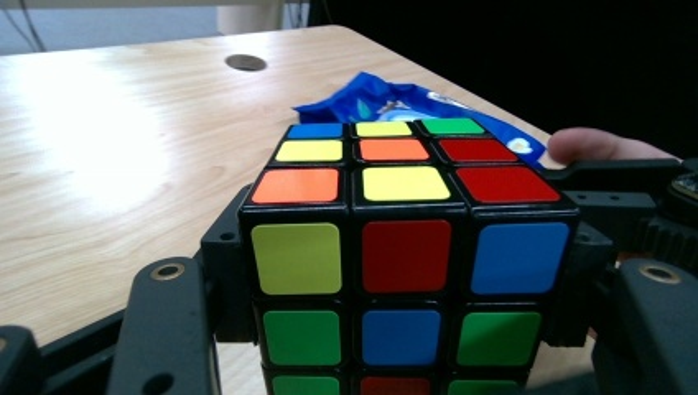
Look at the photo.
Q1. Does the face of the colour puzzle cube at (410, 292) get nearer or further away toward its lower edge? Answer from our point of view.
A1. further away

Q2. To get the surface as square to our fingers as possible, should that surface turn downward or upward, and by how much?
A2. turn it 6 degrees up

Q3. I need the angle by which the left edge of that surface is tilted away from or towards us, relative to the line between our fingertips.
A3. 2 degrees away

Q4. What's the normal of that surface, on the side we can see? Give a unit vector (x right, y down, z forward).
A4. x=-0.04, y=0.42, z=-0.91

